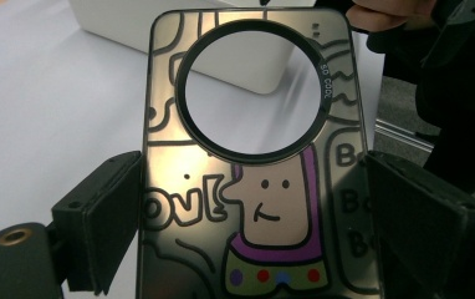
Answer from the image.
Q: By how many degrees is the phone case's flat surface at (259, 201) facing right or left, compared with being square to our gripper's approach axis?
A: 1° left.
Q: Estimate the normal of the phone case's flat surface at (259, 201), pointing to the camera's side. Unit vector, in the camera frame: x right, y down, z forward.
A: [0.03, -0.23, -0.97]
